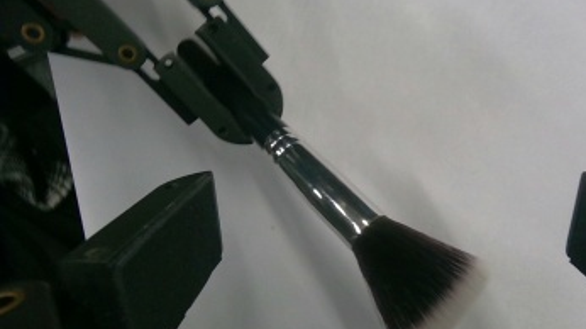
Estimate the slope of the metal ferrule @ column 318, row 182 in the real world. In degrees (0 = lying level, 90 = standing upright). 10 degrees.
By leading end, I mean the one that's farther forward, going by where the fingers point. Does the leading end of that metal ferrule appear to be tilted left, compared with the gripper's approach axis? Yep.
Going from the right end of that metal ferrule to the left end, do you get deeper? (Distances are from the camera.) Yep.
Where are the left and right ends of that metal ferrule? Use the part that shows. column 269, row 134 and column 366, row 228
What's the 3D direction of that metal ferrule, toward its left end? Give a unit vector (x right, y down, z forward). (-0.58, -0.59, 0.56)
